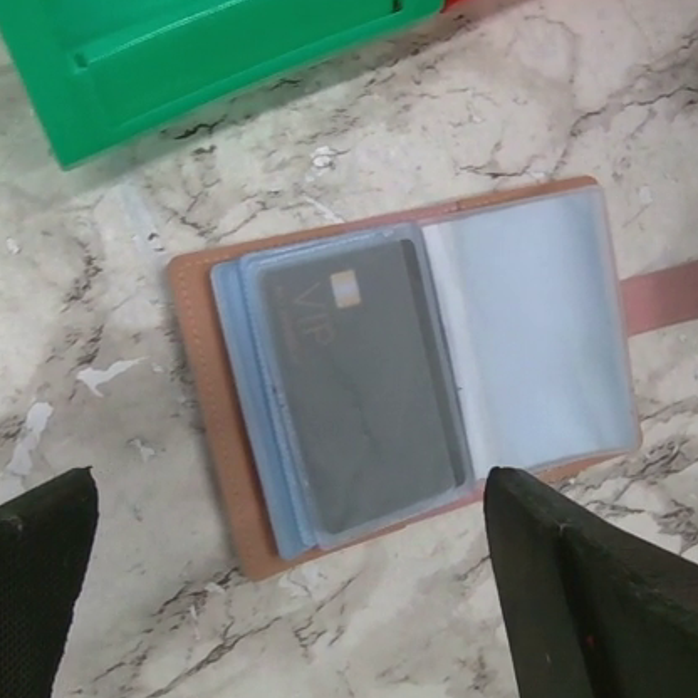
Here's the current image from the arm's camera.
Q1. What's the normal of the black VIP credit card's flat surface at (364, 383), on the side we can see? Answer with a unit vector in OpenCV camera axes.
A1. x=0.37, y=0.00, z=-0.93

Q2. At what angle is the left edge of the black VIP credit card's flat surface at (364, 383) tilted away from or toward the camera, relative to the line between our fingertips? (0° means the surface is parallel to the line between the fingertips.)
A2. toward by 19°

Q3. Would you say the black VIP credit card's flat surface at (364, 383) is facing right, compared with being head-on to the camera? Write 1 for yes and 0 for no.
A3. 1

